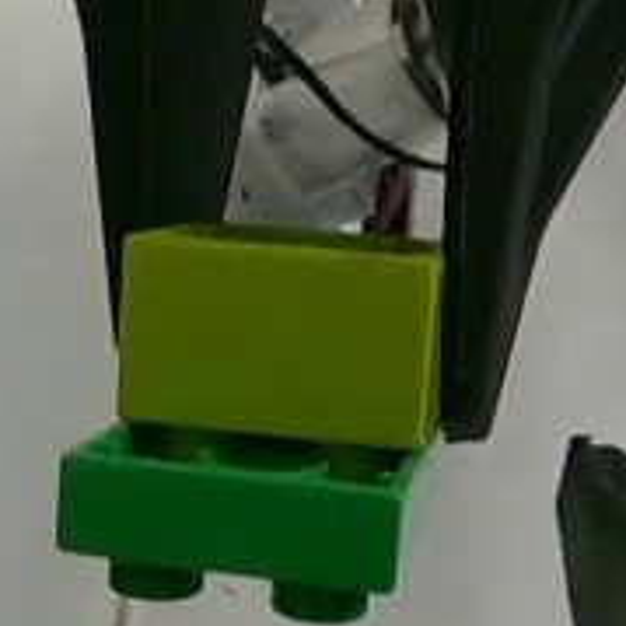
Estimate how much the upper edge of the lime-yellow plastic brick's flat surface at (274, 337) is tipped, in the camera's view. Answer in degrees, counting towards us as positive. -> 1
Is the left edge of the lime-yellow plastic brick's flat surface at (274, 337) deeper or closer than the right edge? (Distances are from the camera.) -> Deeper
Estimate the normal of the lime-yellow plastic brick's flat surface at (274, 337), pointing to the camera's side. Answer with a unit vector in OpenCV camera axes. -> [-0.13, 0.00, -0.99]
